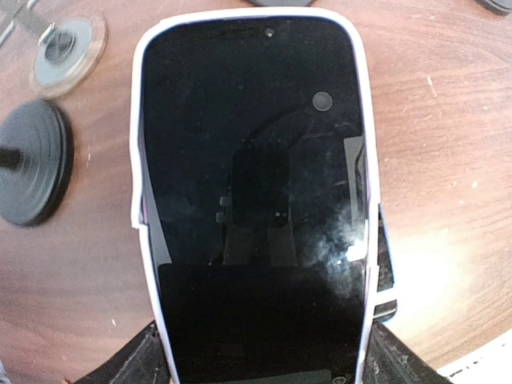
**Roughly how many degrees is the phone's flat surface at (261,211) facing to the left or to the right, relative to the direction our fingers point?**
Right by 2°

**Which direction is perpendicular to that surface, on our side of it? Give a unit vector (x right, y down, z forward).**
[0.00, 0.04, -1.00]

